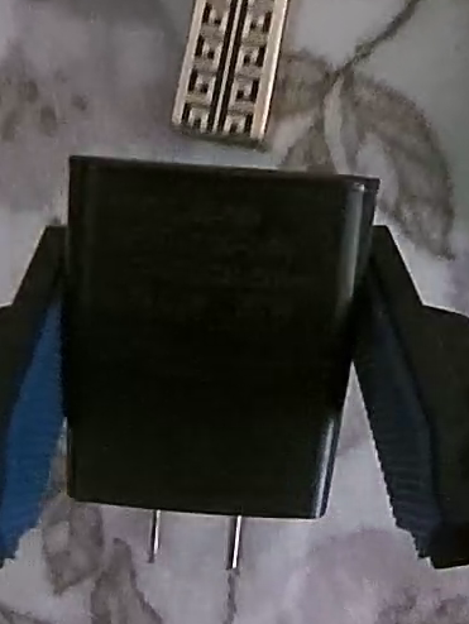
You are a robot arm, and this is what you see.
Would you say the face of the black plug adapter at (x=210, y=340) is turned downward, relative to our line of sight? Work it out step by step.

Normal (right, down, forward): x=-0.04, y=0.30, z=-0.95
Result: Yes

